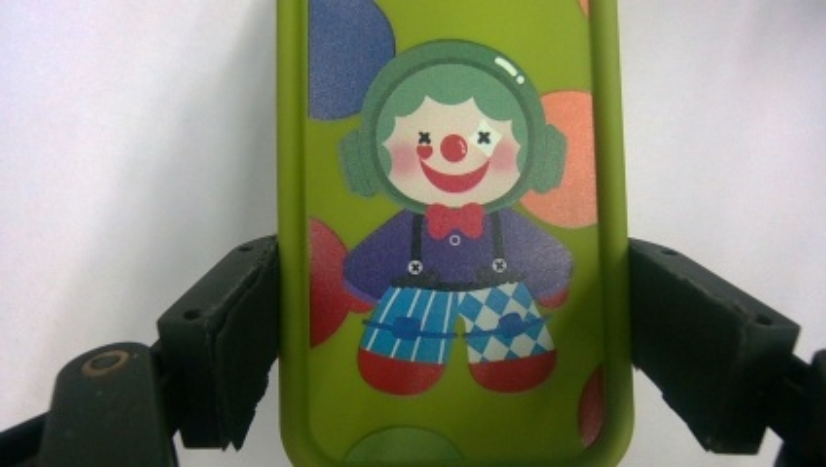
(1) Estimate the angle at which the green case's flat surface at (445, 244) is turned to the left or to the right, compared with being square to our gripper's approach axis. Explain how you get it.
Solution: Normal (right, down, forward): [0.02, -0.03, -1.00]
Fingers: [0.00, -0.30, 0.95]
Result: To the right by 1 degree.
